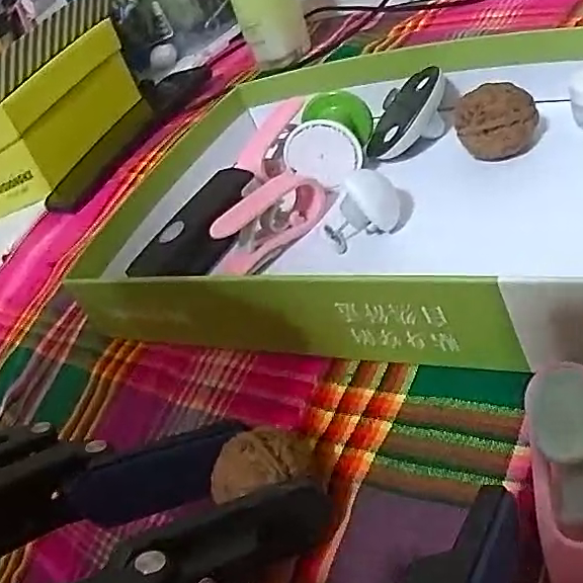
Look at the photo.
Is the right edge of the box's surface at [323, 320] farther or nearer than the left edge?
Nearer
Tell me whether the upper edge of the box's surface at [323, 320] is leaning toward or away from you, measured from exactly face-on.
Toward me
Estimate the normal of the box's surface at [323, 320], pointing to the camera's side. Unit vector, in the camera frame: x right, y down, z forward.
(-0.47, 0.73, -0.50)
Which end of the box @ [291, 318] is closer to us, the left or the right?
The right end
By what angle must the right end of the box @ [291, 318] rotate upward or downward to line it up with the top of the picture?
Turn it 2° upward
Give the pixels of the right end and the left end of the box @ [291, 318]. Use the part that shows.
[528, 327] and [61, 310]
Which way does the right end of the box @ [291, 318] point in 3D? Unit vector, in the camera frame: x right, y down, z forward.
(0.74, 0.01, -0.67)
